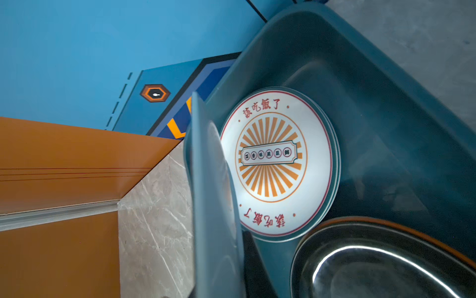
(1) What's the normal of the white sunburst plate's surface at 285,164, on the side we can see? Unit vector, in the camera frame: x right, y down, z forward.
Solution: [-0.66, -0.08, -0.75]
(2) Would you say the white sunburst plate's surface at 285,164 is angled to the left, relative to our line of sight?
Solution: Yep
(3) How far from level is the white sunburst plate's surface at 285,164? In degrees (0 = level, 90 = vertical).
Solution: 1°
